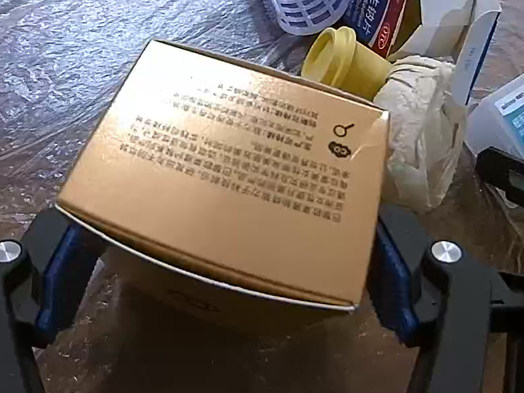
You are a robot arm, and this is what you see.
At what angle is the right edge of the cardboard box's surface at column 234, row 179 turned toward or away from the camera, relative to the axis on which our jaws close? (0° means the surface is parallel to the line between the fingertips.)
4 degrees away from the camera.

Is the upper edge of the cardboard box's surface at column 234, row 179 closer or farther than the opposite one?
Farther.

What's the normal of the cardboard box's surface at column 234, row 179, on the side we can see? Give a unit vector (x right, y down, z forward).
(0.16, -0.38, -0.91)

